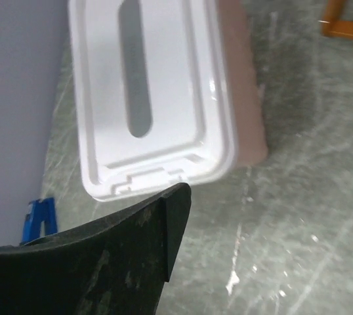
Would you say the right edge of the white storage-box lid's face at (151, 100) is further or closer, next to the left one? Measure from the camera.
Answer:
closer
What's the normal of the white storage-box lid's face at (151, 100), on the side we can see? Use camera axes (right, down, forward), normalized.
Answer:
x=-0.67, y=-0.05, z=-0.74
